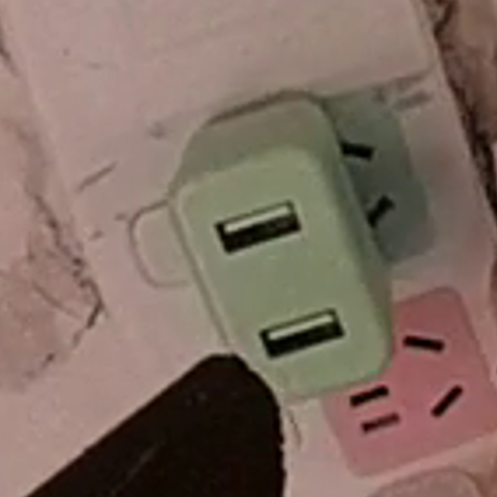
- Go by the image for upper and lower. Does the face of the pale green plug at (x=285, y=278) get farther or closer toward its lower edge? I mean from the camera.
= farther
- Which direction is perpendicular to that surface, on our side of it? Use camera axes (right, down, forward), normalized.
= (-0.07, 0.28, -0.96)
